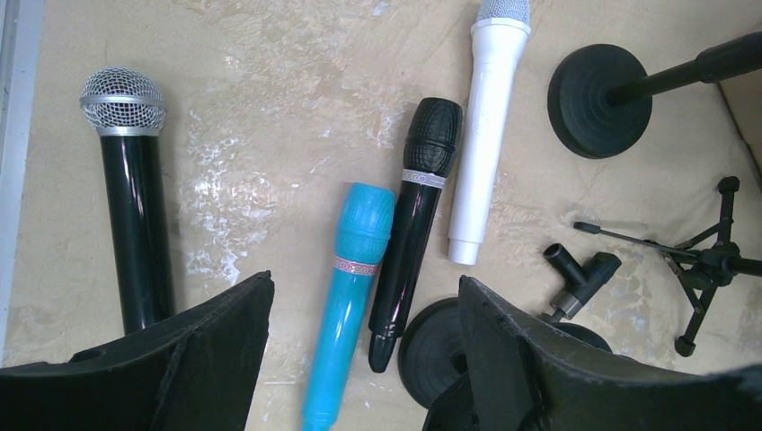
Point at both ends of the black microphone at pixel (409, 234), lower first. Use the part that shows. (374, 371) and (443, 99)
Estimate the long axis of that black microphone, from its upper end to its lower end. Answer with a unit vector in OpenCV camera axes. (-0.24, 0.97, 0.07)
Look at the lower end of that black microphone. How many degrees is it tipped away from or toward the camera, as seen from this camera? 7 deg away
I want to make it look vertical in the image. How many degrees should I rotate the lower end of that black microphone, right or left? turn it 14 deg right
